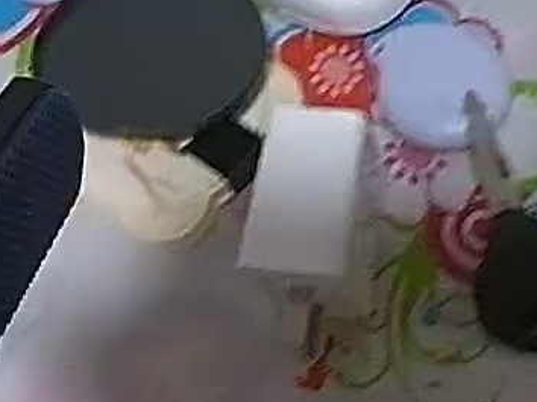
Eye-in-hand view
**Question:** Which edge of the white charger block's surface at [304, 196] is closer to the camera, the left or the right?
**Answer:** Right

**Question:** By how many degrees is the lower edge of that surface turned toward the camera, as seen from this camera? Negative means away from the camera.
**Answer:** 23

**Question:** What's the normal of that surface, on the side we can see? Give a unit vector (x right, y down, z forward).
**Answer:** (-0.26, -0.38, -0.89)

